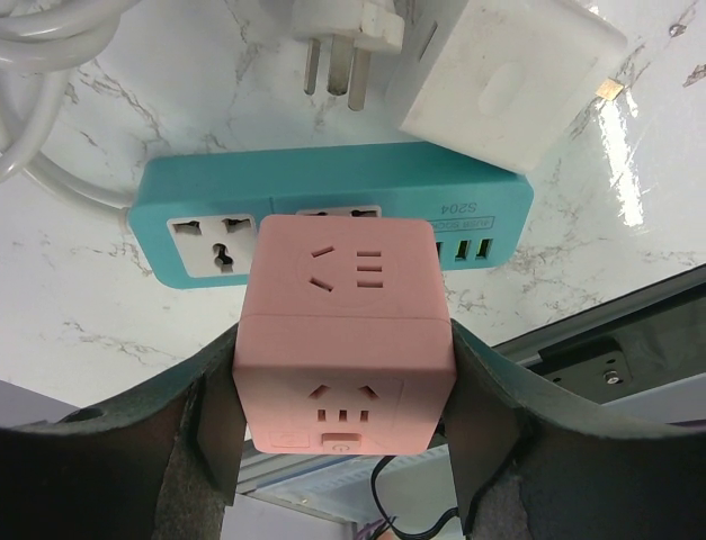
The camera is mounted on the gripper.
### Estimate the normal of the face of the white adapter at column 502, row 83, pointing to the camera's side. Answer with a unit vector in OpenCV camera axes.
[0.08, 0.73, -0.68]

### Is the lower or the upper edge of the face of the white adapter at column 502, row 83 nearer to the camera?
upper

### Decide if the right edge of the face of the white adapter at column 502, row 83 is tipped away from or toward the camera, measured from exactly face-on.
away

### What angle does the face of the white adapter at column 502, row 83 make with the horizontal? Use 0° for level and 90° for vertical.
0 degrees

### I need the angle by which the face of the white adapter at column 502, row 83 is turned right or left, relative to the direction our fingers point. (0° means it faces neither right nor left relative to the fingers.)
right by 5 degrees

